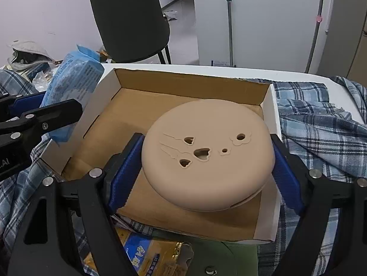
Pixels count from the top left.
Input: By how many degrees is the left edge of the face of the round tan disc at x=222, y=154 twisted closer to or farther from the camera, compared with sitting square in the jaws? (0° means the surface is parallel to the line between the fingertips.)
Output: farther from the camera by 6 degrees
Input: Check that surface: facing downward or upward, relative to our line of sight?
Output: upward
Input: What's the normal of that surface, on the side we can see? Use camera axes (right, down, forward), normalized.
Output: x=-0.17, y=-0.63, z=-0.76
